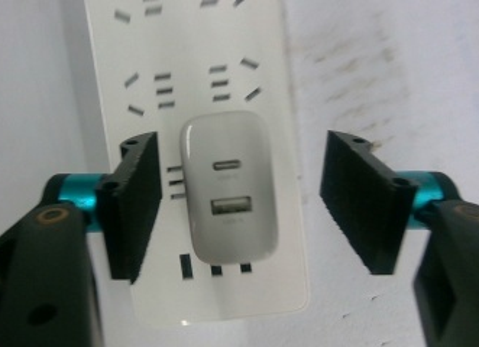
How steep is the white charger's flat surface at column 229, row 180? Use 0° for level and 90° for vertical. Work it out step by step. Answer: Normal (right, down, forward): [0.10, 0.02, -0.99]
Up: [0.03, 0.09, -1.00]
Result: 6 degrees.
